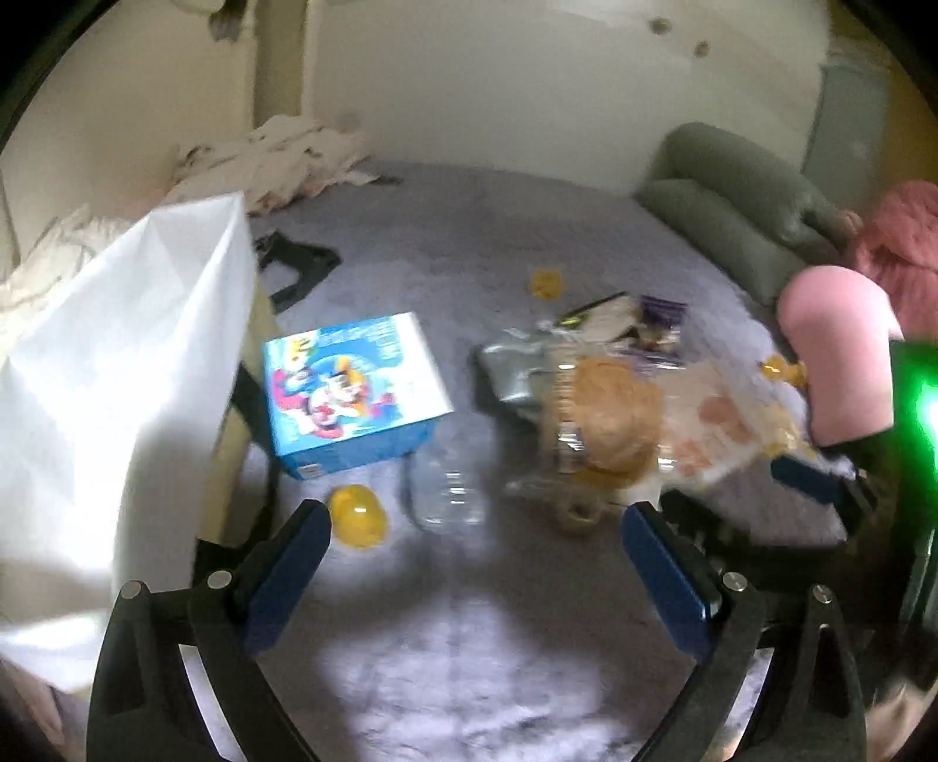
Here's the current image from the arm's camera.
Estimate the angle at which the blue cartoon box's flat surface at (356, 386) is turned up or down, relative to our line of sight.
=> Up by 29 degrees
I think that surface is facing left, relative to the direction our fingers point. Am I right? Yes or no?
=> No
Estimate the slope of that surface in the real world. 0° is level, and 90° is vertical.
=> 16 degrees
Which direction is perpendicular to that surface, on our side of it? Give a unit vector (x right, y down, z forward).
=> x=0.23, y=-0.49, z=-0.84
